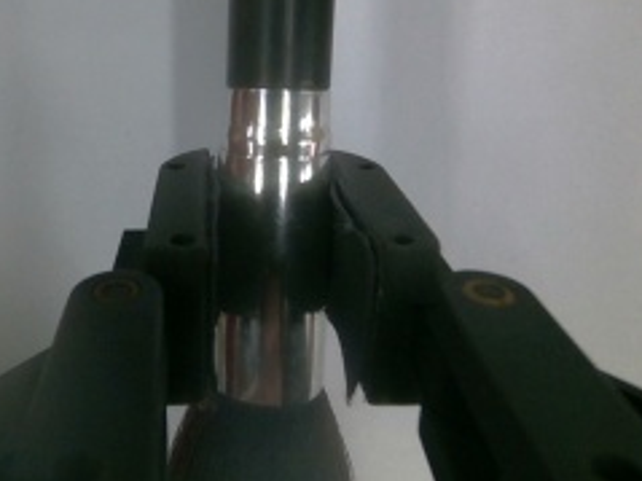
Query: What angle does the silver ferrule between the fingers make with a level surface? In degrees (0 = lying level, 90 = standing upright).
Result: 7 degrees
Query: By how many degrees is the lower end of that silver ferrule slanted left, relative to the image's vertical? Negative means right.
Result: 3
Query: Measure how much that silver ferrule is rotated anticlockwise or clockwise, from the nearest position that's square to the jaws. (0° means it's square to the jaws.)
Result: 2 degrees clockwise
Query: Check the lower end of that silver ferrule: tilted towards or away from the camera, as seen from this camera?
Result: away from the camera
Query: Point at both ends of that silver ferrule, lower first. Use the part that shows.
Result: (265,404) and (284,91)
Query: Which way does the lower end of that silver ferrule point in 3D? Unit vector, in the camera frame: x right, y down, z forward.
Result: (-0.08, 0.95, 0.30)
